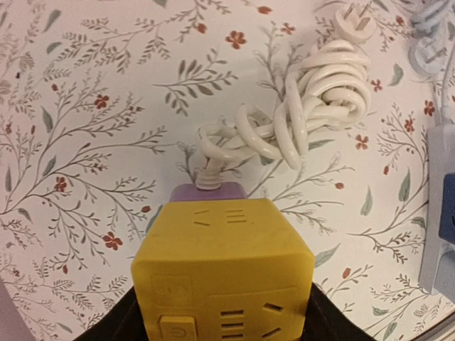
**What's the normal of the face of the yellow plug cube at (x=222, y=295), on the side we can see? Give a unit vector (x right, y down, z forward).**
x=0.04, y=0.14, z=-0.99

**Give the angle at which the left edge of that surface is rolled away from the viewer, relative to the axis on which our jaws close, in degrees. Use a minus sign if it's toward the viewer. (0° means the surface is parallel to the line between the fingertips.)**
-2

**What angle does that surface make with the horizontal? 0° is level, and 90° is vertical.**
5°

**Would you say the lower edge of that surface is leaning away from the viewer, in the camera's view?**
Yes

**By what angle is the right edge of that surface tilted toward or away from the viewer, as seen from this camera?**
1° away from the viewer

